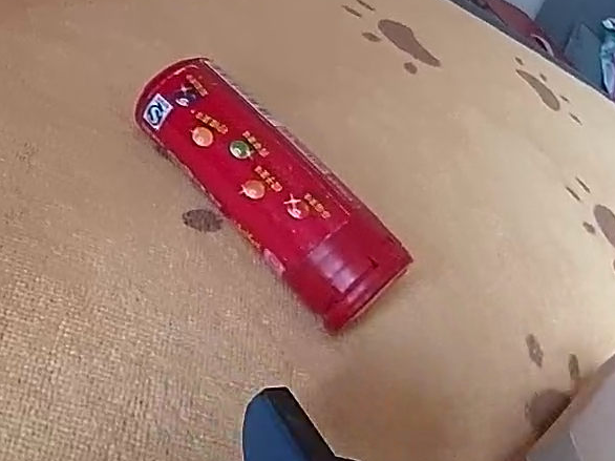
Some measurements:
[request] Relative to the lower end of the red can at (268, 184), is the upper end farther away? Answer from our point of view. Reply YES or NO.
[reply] YES
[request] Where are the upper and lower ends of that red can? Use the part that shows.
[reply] (158, 73) and (373, 301)
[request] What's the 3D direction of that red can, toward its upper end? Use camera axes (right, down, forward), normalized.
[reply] x=-0.67, y=-0.71, z=0.20
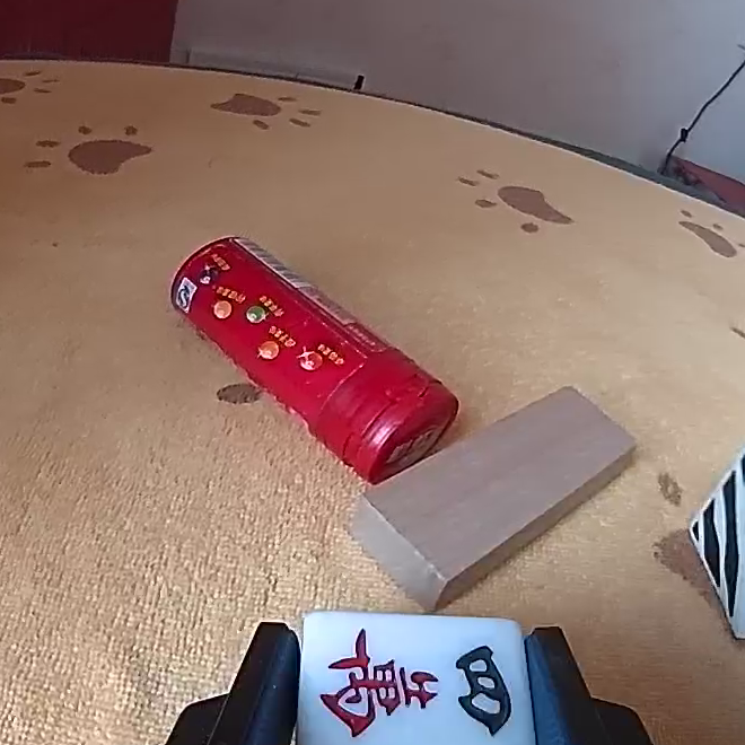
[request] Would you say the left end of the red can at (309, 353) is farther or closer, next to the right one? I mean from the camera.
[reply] Farther.
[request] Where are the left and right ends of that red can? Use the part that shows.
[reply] (191, 253) and (427, 454)
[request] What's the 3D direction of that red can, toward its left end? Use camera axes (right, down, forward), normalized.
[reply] x=-0.69, y=-0.57, z=0.46
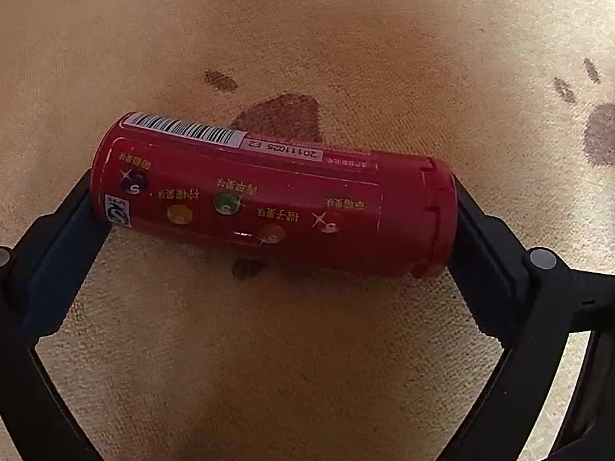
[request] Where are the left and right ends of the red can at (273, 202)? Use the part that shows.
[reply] (95, 153) and (455, 231)
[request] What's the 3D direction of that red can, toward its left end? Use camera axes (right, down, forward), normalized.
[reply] x=-0.98, y=-0.20, z=-0.05
